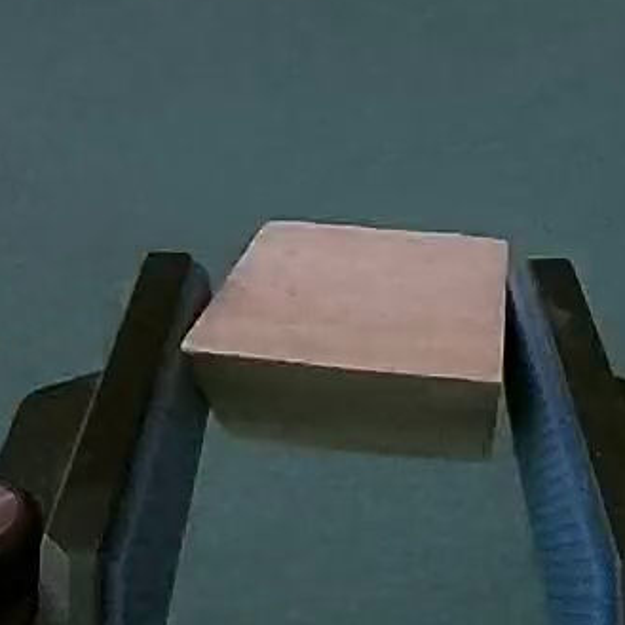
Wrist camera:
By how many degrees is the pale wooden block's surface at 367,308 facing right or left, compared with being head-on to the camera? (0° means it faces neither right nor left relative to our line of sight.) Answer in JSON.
{"direction": "right", "degrees": 5}
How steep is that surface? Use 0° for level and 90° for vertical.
24 degrees
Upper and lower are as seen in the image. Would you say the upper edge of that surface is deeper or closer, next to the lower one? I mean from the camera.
deeper
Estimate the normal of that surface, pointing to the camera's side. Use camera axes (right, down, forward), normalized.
(0.03, -0.76, -0.65)
